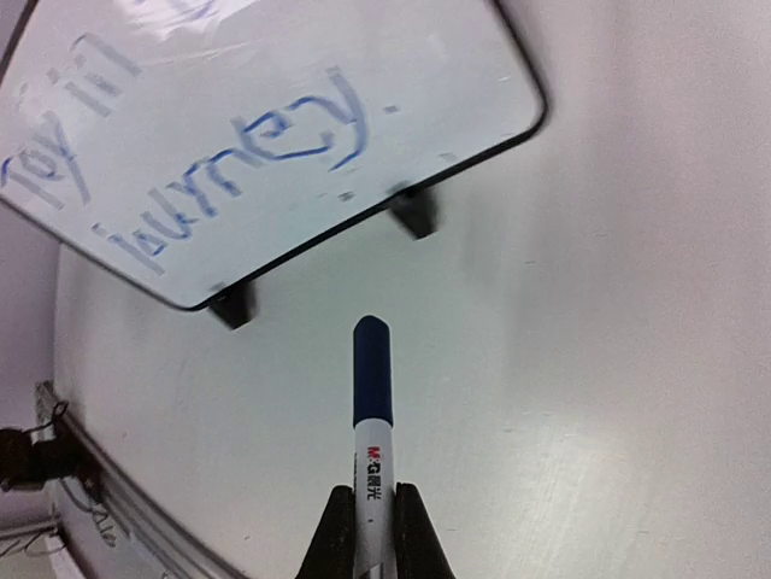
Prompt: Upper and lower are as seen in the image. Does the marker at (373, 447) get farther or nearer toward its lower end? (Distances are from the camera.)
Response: nearer

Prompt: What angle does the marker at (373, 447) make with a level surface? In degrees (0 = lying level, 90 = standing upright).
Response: 43°

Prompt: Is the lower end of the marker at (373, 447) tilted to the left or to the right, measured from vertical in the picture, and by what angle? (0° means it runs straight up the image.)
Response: to the right by 1°

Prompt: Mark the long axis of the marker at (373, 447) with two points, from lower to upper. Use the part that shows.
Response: (375, 578) and (371, 316)

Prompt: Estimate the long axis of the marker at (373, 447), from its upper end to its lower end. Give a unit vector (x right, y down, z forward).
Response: x=0.03, y=0.56, z=-0.83

